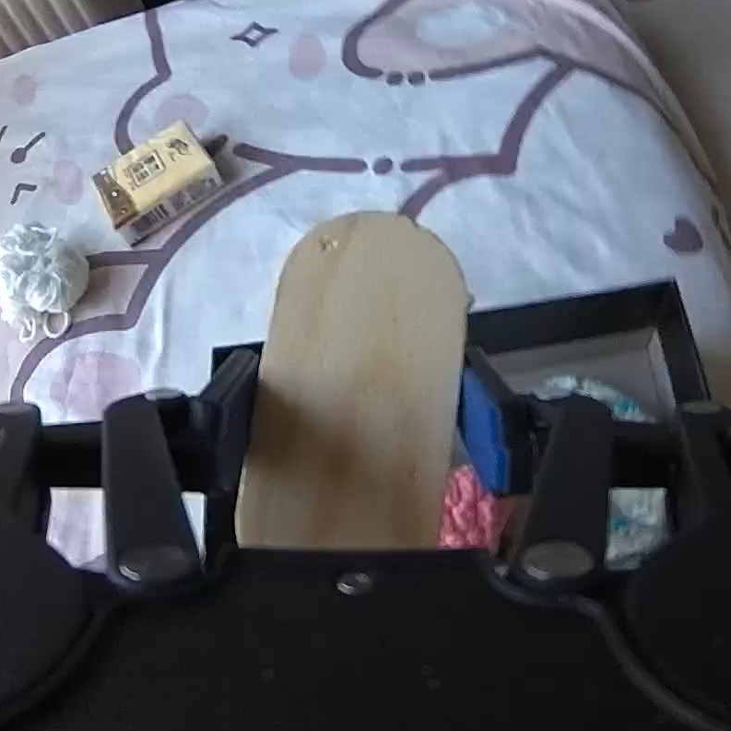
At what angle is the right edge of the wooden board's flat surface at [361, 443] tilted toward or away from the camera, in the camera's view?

Toward by 6 deg

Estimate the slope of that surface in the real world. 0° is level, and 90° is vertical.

14 deg

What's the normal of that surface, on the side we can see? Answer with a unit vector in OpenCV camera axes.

x=-0.10, y=-0.18, z=-0.98

